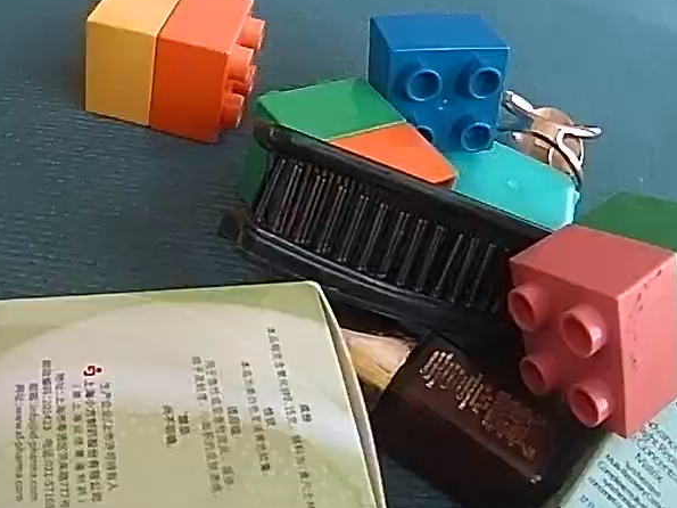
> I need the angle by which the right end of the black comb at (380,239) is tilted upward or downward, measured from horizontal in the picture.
23° down
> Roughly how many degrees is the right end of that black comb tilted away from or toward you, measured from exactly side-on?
6° toward
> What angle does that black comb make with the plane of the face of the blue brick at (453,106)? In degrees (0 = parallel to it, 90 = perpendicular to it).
33°
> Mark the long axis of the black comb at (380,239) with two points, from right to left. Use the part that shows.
(527,302) and (230,180)
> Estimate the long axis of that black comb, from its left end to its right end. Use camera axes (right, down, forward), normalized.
x=0.92, y=0.38, z=-0.14
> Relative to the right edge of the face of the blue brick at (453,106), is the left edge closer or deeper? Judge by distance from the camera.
closer
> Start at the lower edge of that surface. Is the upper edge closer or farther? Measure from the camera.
closer
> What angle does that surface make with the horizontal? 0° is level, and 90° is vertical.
73°
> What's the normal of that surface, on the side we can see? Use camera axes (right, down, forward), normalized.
x=0.25, y=0.52, z=-0.82
